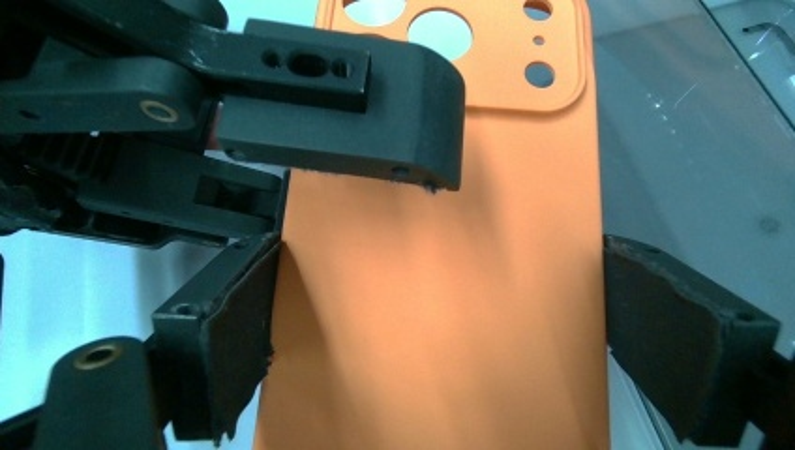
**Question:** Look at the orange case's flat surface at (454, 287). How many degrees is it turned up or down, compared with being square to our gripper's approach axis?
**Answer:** Up by 28°.

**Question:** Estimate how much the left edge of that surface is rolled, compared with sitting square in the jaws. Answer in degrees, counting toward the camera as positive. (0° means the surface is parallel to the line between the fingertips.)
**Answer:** -2

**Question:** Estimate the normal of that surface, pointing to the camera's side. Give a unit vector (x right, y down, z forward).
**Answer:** [-0.02, -0.17, -0.99]

